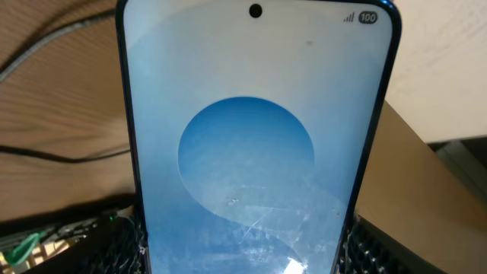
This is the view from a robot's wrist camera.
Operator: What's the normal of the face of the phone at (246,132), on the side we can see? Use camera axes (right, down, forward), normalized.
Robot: x=-0.04, y=0.35, z=-0.94
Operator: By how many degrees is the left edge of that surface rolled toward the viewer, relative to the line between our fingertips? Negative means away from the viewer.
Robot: -2
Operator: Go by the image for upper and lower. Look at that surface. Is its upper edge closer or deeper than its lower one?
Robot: closer
